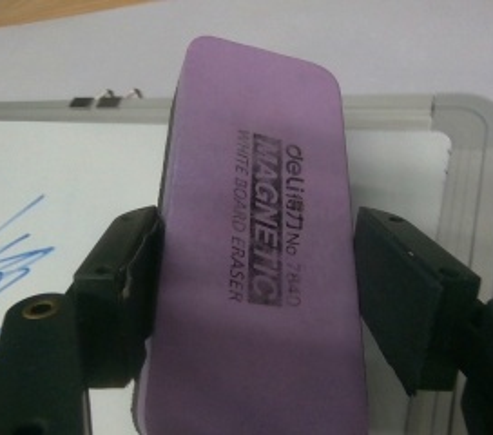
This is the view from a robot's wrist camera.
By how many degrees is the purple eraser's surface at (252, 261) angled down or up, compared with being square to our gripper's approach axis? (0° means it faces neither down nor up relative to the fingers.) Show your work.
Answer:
Normal (right, down, forward): (0.24, -0.39, -0.89)
Fingers: (-0.08, -0.31, 0.95)
Result: 41° up
